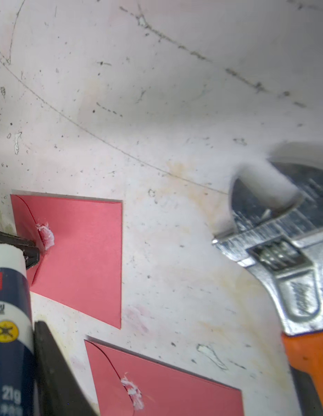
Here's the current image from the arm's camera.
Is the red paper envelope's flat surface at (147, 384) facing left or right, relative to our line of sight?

left

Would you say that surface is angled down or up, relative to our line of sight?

down

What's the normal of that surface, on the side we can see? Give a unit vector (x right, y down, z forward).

[-0.16, 0.28, -0.95]

